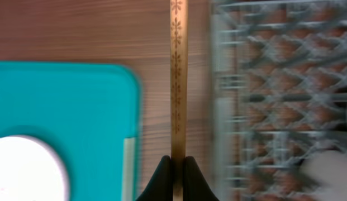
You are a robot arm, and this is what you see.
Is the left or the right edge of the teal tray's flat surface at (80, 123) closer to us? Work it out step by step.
Normal (right, down, forward): [-0.12, 0.00, -0.99]
Result: The right edge.
